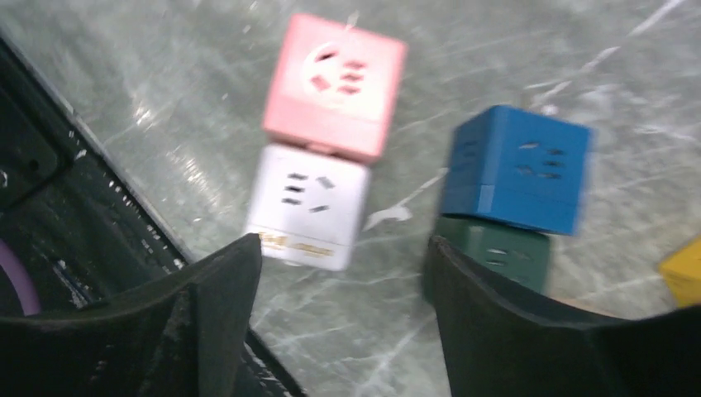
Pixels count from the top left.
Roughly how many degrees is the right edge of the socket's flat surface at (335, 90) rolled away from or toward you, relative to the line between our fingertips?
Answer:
away by 6 degrees
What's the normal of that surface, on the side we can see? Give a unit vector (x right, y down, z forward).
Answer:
[0.09, -0.01, -1.00]
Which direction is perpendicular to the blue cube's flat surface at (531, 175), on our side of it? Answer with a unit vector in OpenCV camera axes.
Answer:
[0.07, -0.03, -1.00]
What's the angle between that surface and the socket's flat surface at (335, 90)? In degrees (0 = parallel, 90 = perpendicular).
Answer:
2 degrees
